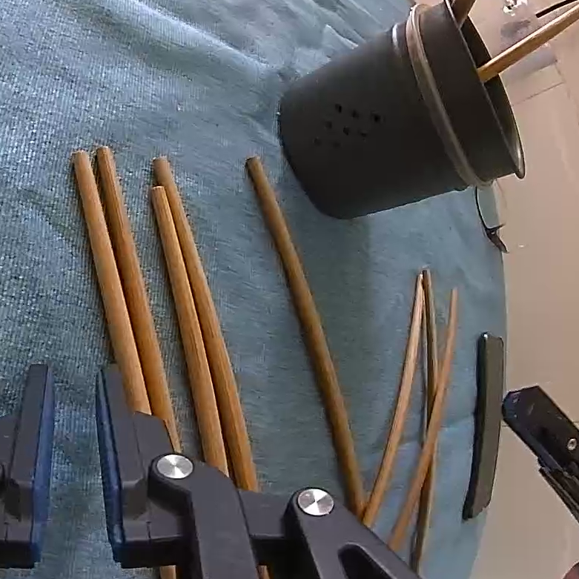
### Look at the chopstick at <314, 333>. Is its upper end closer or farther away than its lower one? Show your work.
Ends: upper <248, 158>; lower <356, 514>
Axis, lower to upper (right, down, forward): (-0.34, -0.92, -0.17)
Result: closer

